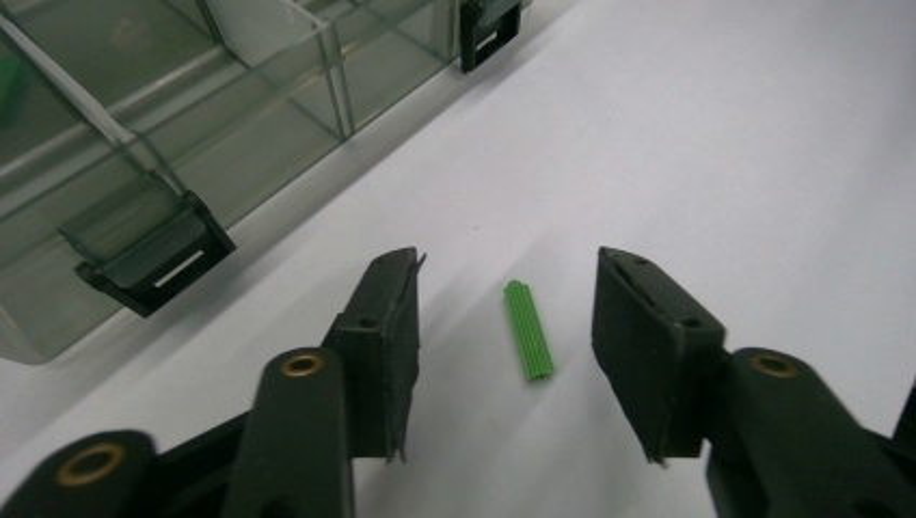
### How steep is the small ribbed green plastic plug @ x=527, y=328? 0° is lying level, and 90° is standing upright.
5 degrees.

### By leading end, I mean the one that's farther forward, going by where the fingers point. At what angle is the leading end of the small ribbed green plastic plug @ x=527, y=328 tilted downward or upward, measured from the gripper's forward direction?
Up by 41 degrees.

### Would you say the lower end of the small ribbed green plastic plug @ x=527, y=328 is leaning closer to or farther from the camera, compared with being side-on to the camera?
Closer.

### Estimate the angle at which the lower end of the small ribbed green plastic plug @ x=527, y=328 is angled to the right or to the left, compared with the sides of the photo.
Right by 17 degrees.

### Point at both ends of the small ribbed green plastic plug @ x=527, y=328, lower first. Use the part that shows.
x=542, y=378 and x=513, y=280

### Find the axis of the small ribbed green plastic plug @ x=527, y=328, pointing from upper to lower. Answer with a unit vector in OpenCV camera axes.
(0.20, 0.84, -0.51)

